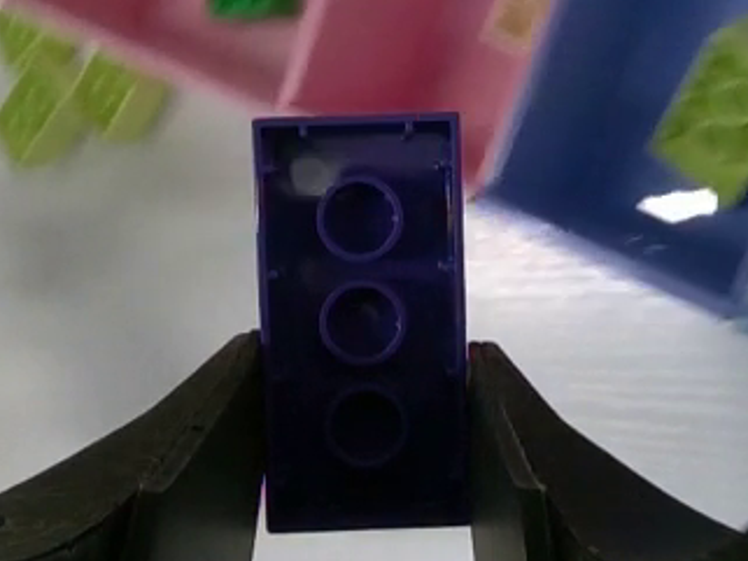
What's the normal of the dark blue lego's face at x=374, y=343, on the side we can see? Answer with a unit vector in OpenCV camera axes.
[-0.03, 0.04, -1.00]
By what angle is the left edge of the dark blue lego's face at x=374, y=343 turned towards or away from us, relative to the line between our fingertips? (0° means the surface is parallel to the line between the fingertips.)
0 deg
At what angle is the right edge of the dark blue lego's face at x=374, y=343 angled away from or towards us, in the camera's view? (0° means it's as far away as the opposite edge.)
towards us by 2 deg
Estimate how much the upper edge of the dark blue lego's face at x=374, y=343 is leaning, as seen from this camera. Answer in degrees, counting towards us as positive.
6
